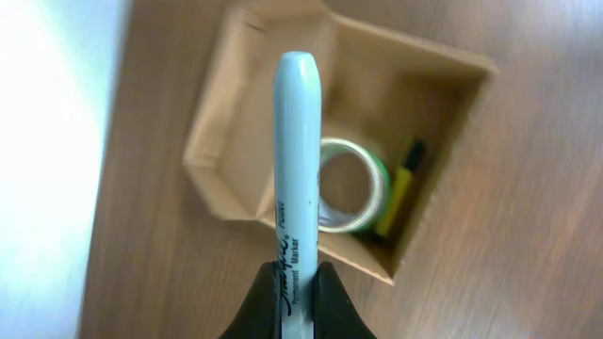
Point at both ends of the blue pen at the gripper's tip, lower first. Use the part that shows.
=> (294, 338) and (301, 52)
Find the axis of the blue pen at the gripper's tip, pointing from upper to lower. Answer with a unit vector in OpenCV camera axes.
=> x=-0.03, y=0.95, z=0.31
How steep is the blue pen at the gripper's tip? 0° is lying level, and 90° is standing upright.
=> 12°
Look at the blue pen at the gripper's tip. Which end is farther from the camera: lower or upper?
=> Lower
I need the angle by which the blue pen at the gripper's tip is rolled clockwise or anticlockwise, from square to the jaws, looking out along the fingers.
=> Clockwise by 1°
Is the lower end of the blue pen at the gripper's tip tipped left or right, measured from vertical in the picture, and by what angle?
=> Left by 1°
